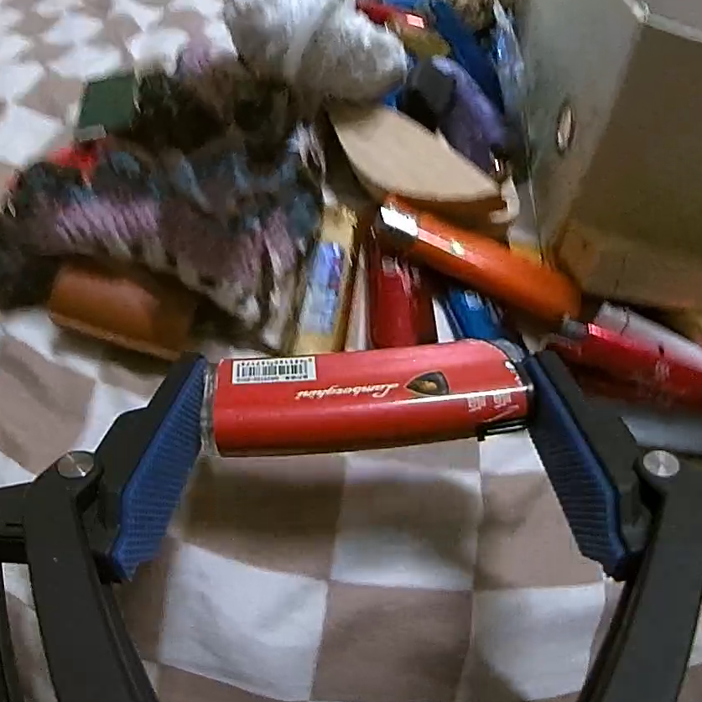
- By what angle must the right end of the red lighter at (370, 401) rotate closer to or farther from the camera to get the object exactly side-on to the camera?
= Turn it 7 deg closer to the camera.
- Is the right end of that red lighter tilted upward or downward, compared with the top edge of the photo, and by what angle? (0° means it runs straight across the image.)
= 6 deg upward.
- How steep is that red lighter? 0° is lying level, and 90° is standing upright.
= 6 deg.
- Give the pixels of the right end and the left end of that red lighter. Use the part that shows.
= (532, 379) and (207, 411)
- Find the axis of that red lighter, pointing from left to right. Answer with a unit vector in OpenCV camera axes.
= [0.99, -0.08, 0.08]
